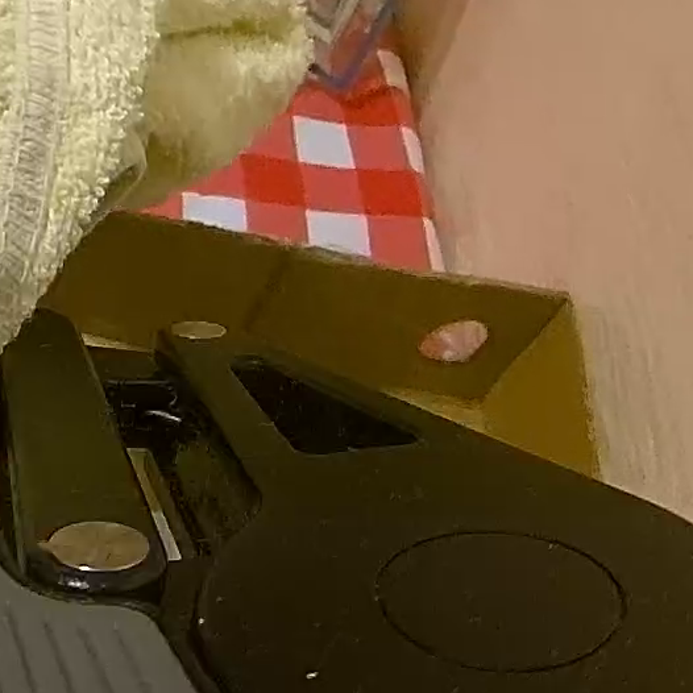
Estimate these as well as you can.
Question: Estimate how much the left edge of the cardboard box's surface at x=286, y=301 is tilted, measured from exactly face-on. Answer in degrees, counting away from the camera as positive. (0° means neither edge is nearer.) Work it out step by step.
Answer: Normal (right, down, forward): [0.12, 0.78, -0.62]
Result: -7

